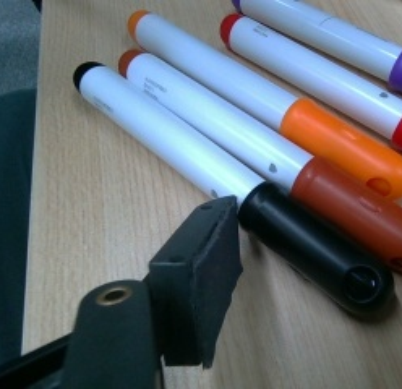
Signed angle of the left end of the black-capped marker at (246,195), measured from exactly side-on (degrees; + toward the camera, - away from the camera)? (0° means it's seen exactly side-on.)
-37

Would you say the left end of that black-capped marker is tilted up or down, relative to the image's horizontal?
Up

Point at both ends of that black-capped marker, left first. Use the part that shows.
(78,67) and (391,305)

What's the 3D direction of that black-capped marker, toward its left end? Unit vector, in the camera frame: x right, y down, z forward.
(-0.64, -0.54, 0.55)

